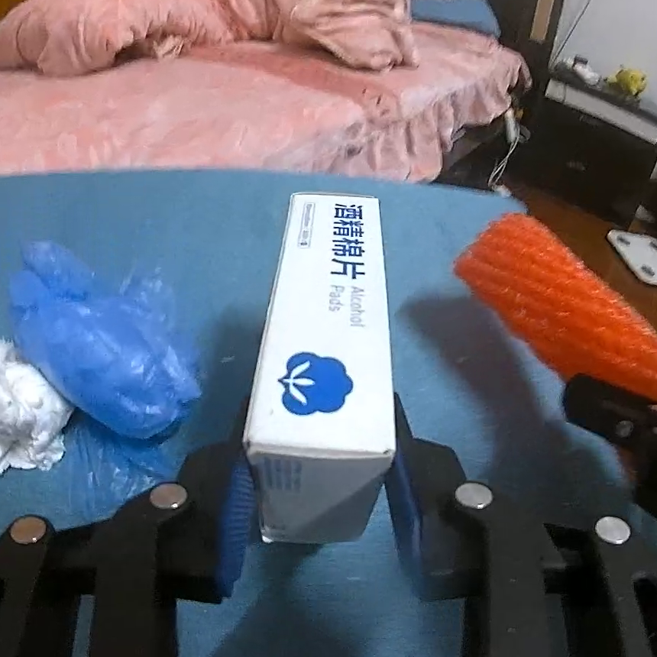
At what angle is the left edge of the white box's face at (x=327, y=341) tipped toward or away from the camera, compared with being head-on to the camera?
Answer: 4 degrees toward the camera.
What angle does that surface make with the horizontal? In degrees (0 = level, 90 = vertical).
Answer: 5 degrees.
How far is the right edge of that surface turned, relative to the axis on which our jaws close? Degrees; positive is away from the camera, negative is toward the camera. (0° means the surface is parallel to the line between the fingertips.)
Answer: 1
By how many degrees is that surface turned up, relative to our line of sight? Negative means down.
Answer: 42
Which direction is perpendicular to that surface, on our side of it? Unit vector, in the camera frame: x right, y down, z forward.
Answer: x=0.05, y=-0.69, z=-0.72
